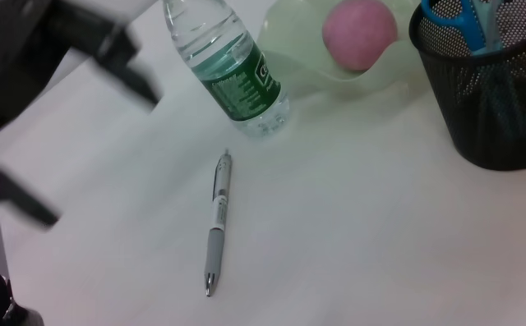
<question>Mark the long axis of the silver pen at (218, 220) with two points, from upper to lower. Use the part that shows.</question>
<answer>(226, 149) and (209, 296)</answer>
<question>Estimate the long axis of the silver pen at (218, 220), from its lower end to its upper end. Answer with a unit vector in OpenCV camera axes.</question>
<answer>x=0.03, y=-0.74, z=0.67</answer>
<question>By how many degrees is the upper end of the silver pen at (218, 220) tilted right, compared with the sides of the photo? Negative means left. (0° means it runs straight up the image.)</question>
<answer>6</answer>
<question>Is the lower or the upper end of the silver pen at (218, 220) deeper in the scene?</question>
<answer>Upper.</answer>
